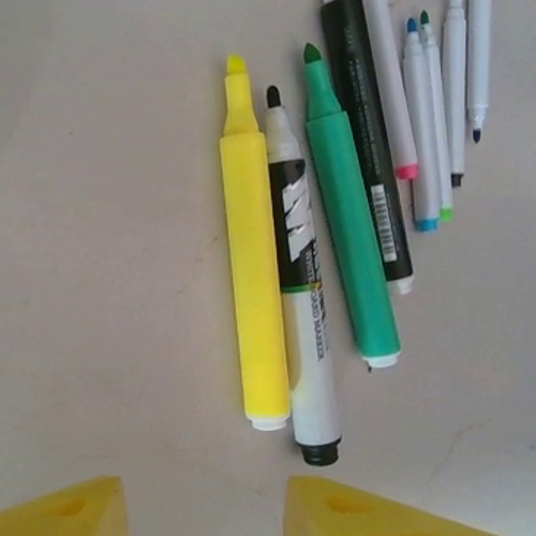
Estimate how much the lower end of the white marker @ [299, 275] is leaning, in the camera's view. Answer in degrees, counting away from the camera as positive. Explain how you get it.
Ends: lower [321, 465]; upper [277, 85]
Axis, upper to lower (right, down, forward): [0.12, 0.99, 0.09]
Result: 7
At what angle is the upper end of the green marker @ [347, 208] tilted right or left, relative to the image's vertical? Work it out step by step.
Ends: upper [309, 44]; lower [383, 367]
Result: Left by 13°.
